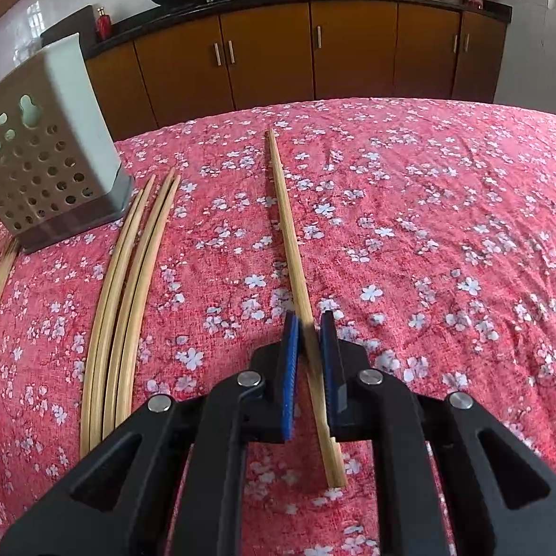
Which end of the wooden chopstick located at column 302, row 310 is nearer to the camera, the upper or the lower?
The lower end
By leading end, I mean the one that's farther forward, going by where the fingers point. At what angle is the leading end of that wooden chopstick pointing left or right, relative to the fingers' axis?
Left by 12 degrees
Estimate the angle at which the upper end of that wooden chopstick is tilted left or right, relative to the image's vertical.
Left by 10 degrees
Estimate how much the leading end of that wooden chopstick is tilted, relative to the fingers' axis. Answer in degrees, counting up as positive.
35
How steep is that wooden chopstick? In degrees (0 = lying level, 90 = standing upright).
1 degree
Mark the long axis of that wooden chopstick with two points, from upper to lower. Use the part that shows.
column 272, row 129 and column 337, row 488
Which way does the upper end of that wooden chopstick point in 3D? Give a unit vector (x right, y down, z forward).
[-0.10, -0.81, 0.57]
